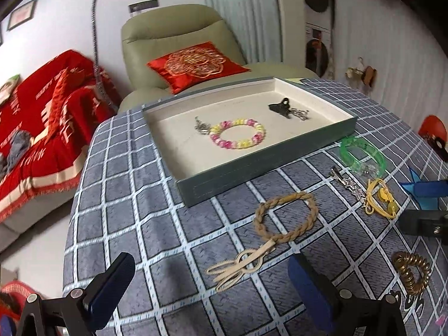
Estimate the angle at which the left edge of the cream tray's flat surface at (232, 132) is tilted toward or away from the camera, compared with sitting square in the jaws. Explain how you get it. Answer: Normal (right, down, forward): [-0.07, -0.74, -0.66]
Line between the fingertips: [1.00, 0.01, 0.08]
Result: 8° away from the camera
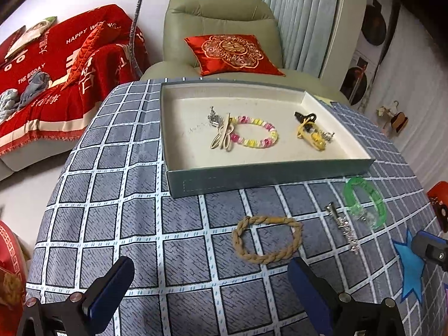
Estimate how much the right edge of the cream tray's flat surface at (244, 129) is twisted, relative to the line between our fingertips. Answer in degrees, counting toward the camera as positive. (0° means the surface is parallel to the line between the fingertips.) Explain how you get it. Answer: Normal (right, down, forward): [0.13, -0.70, -0.70]
Line between the fingertips: [1.00, 0.02, 0.08]
Result: -3
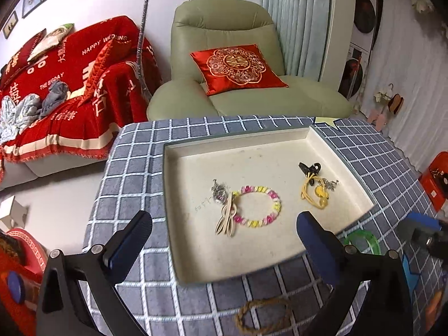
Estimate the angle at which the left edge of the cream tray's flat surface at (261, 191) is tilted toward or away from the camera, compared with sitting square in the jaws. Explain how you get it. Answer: Normal (right, down, forward): [0.03, -0.69, -0.72]
Line between the fingertips: [1.00, 0.01, 0.01]
Result: 1° toward the camera
